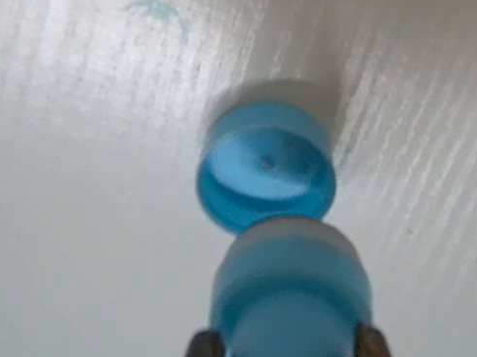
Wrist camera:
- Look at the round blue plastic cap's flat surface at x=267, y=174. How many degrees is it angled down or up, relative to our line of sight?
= Down by 33 degrees
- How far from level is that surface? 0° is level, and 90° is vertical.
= 7 degrees
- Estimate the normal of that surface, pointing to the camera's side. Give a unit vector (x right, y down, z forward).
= [-0.03, 0.54, -0.84]
